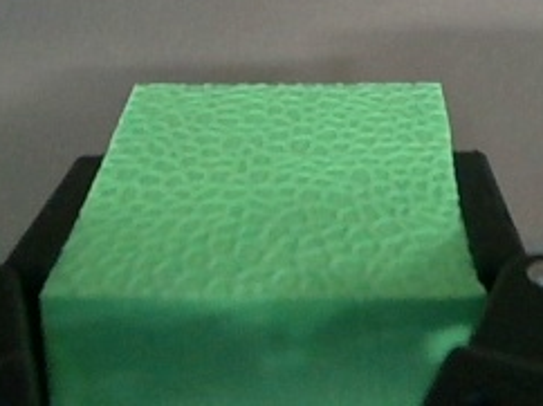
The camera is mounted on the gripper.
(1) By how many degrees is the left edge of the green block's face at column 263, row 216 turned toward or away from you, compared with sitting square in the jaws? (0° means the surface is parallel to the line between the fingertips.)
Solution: 0°
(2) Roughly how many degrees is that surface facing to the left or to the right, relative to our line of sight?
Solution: 5° left
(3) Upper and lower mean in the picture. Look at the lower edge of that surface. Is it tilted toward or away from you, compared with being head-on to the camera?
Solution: toward
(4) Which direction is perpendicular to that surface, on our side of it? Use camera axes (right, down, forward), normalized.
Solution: [-0.04, -0.83, -0.56]
